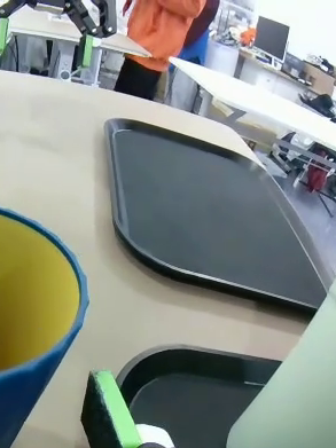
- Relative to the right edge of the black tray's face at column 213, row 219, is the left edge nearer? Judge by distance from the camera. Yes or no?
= Yes.
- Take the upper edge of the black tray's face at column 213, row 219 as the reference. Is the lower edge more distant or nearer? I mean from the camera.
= Nearer.
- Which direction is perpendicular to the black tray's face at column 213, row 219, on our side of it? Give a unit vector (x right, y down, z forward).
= [0.35, -0.81, -0.47]
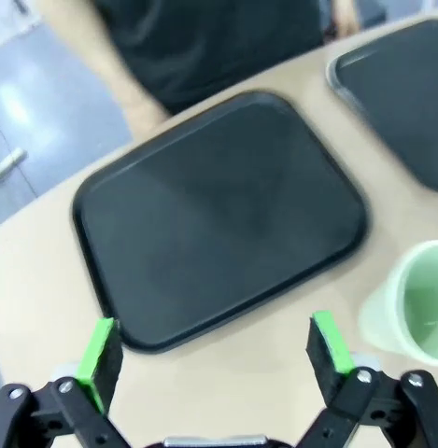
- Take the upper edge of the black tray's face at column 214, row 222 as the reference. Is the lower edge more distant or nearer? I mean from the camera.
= Nearer.
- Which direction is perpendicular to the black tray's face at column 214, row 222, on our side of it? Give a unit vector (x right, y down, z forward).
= [-0.17, -0.34, -0.93]
